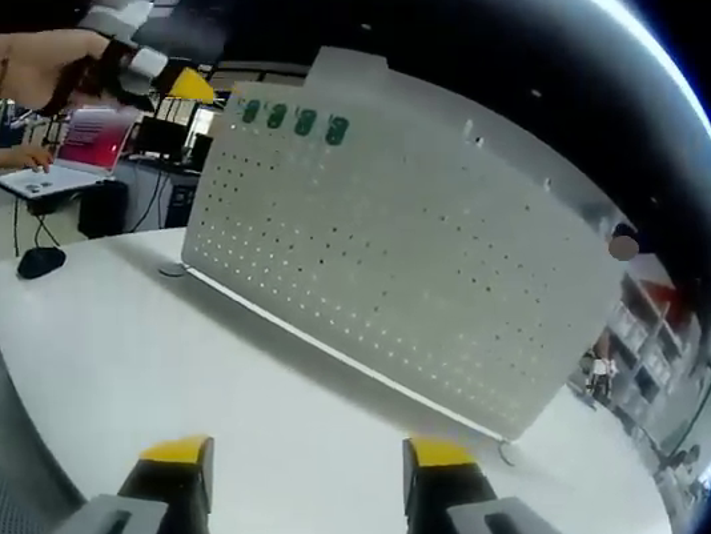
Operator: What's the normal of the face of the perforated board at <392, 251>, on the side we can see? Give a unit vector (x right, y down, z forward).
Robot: [-0.21, 0.15, -0.97]
